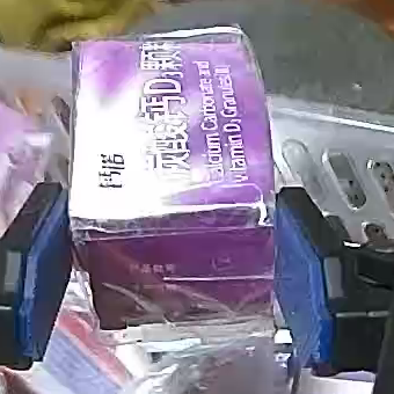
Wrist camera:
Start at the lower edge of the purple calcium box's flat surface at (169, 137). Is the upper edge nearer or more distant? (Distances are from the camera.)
more distant
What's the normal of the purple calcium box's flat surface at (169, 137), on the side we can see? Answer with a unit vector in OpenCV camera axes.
x=-0.08, y=-0.67, z=-0.74
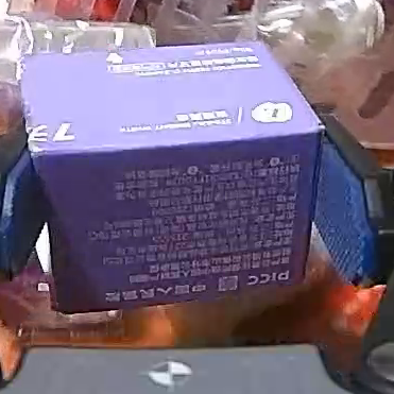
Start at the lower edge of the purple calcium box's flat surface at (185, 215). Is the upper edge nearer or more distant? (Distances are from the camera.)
nearer
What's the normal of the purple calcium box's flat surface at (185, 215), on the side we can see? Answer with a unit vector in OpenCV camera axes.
x=0.14, y=0.54, z=-0.83
